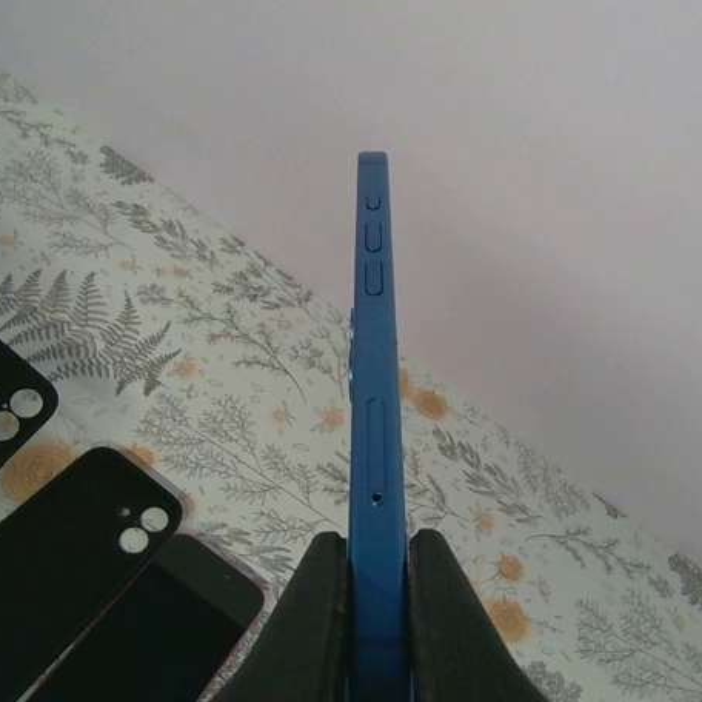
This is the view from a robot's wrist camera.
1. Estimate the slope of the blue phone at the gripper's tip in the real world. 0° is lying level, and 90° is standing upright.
6°
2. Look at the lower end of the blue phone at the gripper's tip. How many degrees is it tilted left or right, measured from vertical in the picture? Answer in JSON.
{"direction": "right", "degrees": 1}
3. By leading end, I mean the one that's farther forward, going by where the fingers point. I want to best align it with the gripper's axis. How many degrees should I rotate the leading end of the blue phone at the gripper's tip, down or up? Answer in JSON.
{"turn": "down", "degrees": 17}
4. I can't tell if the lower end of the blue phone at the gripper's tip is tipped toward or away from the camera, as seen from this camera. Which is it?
toward
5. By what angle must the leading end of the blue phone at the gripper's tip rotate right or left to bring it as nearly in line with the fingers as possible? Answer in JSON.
{"turn": "right", "degrees": 1}
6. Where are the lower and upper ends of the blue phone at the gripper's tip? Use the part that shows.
(381, 701) and (375, 153)
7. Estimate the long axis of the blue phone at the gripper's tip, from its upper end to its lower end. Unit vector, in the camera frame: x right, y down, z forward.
[-0.02, 0.69, -0.73]
